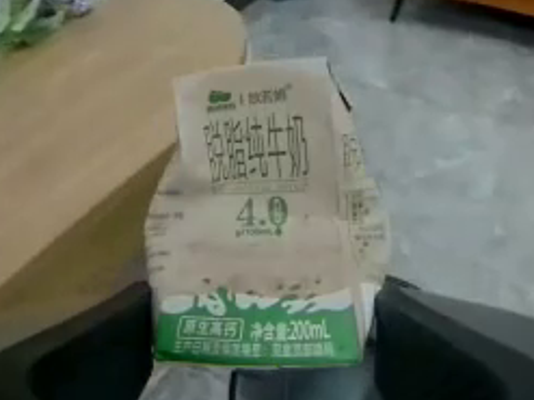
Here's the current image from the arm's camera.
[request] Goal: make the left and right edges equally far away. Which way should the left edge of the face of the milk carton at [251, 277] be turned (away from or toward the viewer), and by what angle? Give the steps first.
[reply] Normal (right, down, forward): x=-0.04, y=-0.25, z=-0.97
Result: turn it 5° toward the viewer
